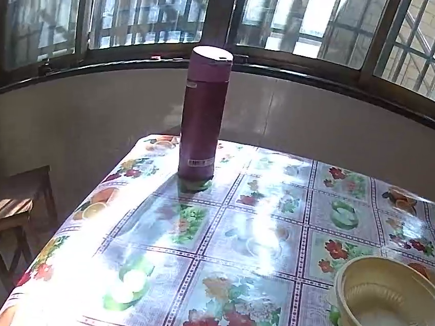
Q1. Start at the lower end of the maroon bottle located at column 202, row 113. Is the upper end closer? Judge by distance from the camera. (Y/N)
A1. Y

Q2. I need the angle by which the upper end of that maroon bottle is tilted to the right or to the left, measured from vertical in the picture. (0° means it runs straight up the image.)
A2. 10° right

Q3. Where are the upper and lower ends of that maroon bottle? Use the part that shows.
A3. column 217, row 46 and column 192, row 182

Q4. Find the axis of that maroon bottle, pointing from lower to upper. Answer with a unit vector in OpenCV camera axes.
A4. x=0.13, y=-0.90, z=-0.41

